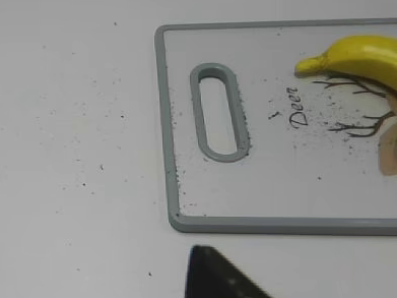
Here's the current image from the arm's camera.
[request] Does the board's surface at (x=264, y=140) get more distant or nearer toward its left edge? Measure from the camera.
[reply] nearer
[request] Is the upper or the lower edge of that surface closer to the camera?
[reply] the lower edge
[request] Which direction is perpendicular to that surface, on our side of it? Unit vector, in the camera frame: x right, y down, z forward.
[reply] [0.11, -0.61, -0.78]
